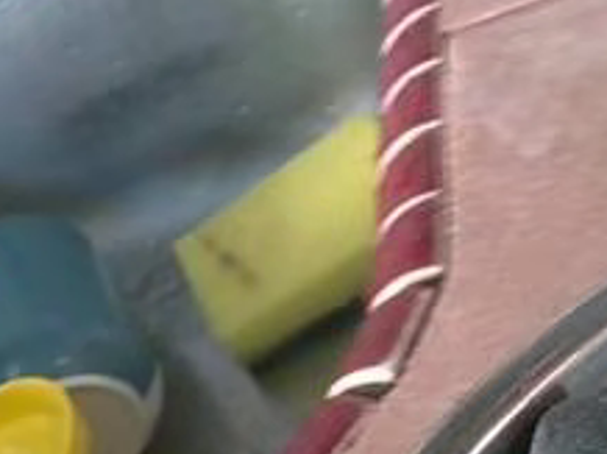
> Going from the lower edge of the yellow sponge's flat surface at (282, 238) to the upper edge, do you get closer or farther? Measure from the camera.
Farther.
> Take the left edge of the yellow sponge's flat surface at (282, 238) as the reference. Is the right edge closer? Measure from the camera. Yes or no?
Yes.
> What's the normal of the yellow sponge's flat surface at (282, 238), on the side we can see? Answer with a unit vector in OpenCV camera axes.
[-0.46, -0.52, -0.72]
